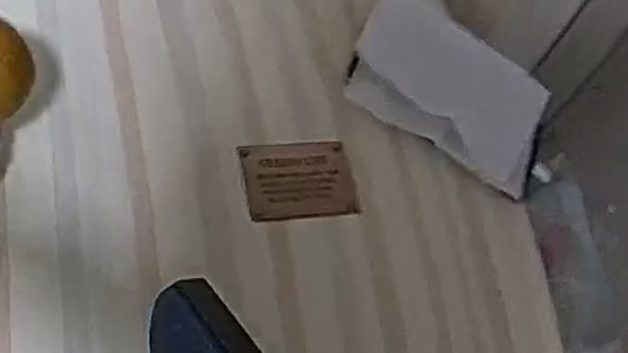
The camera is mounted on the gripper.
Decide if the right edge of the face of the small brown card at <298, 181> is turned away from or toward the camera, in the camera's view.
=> away from the camera
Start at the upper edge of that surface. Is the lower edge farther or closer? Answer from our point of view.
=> closer
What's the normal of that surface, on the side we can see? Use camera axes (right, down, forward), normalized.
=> (0.38, -0.46, -0.80)
